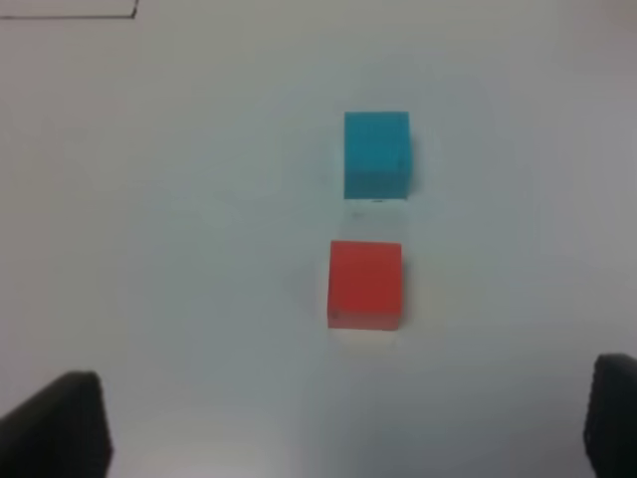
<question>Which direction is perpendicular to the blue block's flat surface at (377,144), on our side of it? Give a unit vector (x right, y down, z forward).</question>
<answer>x=0.02, y=-0.37, z=-0.93</answer>
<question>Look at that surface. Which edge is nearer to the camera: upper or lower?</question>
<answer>Lower</answer>
